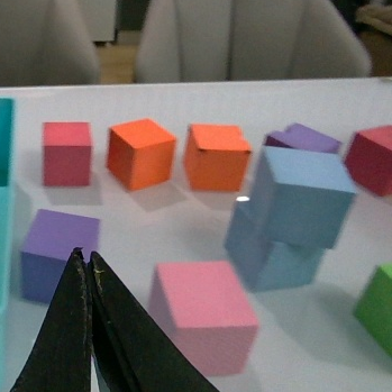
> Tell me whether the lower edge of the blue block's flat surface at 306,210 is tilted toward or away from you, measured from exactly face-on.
Away.
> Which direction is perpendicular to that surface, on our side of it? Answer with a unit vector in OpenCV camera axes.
[0.05, 0.57, -0.82]
